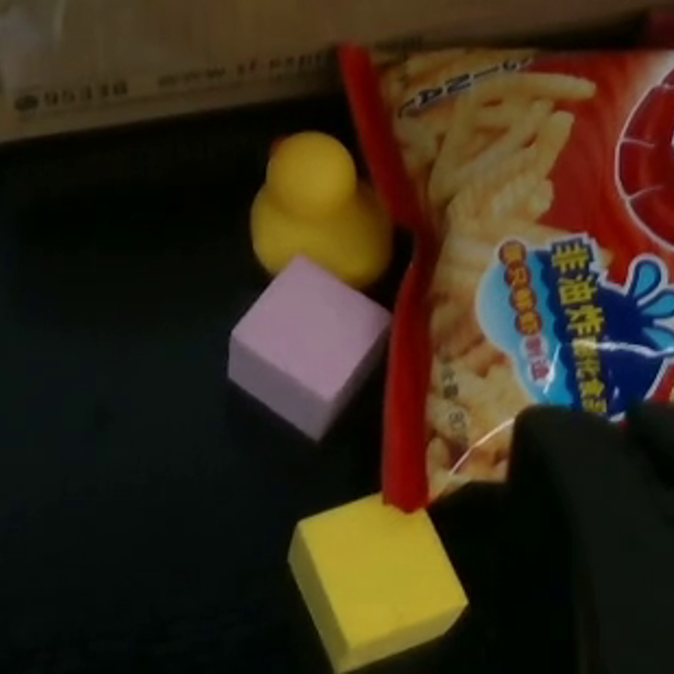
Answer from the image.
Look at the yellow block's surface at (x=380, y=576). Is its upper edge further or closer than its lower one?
further

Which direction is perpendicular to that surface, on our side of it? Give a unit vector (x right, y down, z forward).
(0.08, -0.41, -0.91)

